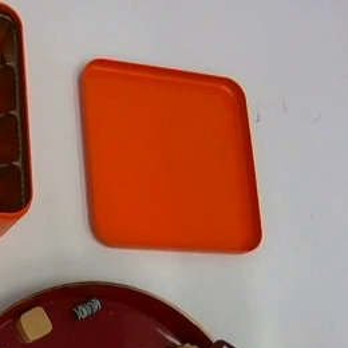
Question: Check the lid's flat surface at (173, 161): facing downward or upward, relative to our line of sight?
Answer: up

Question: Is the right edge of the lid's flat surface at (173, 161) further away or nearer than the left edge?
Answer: further away

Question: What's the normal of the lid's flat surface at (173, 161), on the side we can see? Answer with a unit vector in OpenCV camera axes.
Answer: (0.57, -0.38, -0.73)

